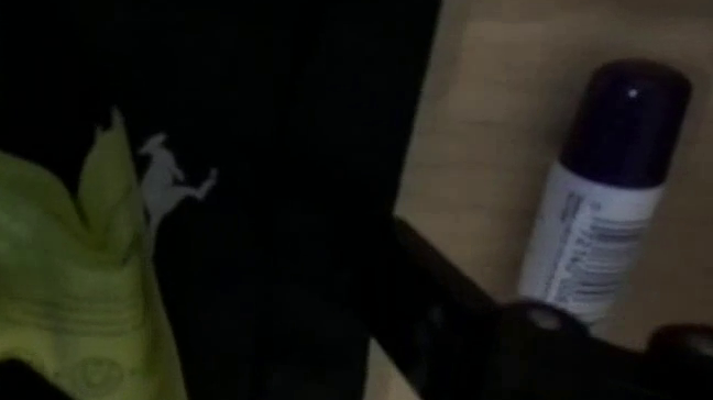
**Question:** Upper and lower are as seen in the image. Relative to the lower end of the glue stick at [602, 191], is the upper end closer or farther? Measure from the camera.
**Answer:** closer

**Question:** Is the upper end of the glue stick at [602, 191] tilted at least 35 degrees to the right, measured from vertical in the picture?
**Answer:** no

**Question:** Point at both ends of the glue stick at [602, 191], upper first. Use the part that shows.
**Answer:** [651, 61] and [556, 315]

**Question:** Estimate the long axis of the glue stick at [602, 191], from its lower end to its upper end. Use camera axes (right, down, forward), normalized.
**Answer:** [0.22, -0.91, -0.35]

